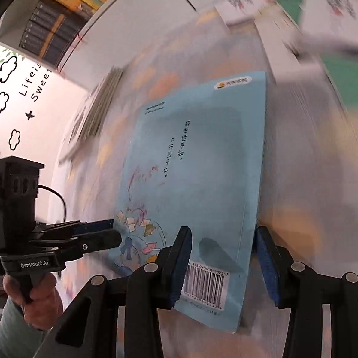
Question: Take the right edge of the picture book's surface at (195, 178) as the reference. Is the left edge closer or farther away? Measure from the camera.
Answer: farther away

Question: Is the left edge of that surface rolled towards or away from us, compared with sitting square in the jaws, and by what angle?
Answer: 28° away

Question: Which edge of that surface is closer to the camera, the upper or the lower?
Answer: lower

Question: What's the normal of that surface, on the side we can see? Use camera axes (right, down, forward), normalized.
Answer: x=-0.64, y=-0.28, z=-0.71

